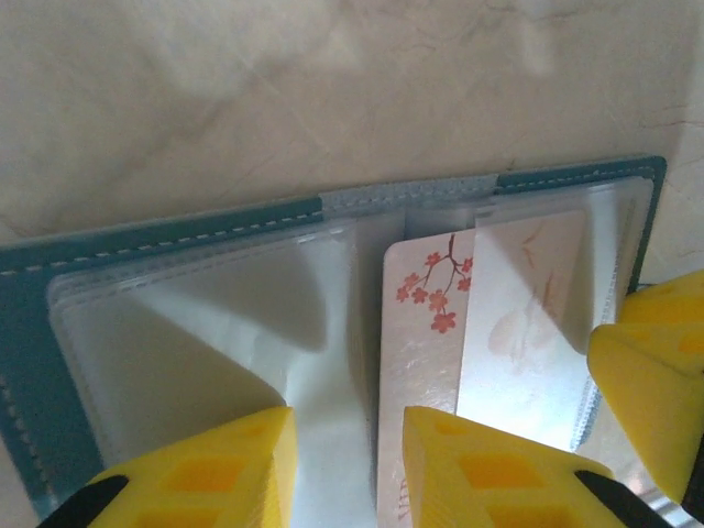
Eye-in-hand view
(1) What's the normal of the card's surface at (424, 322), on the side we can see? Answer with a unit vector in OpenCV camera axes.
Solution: (0.37, 0.37, -0.85)
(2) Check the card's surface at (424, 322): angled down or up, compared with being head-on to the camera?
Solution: down
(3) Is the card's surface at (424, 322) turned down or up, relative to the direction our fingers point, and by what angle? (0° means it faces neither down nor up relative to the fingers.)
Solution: 2° up
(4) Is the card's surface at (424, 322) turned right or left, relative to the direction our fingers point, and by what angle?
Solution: 21° right
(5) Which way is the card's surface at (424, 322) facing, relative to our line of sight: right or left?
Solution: right
